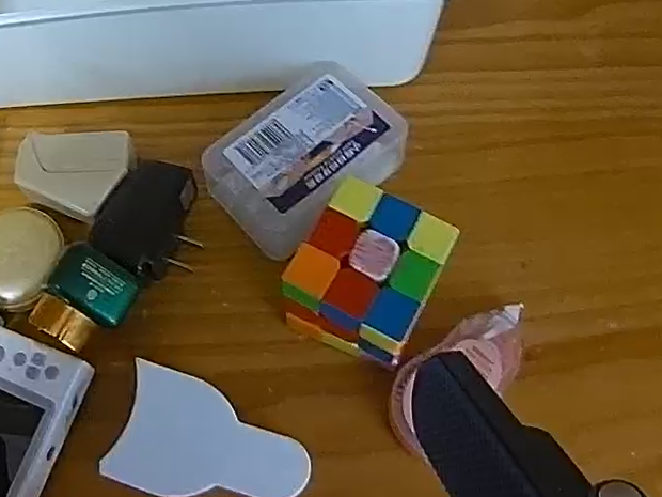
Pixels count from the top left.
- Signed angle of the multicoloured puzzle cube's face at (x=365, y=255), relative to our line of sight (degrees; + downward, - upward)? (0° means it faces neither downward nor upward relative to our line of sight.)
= -22
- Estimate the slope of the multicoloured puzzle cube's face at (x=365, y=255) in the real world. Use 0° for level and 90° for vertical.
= 1°
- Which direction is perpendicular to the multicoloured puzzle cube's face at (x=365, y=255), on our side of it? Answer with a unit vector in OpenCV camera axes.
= [0.03, -0.39, -0.92]
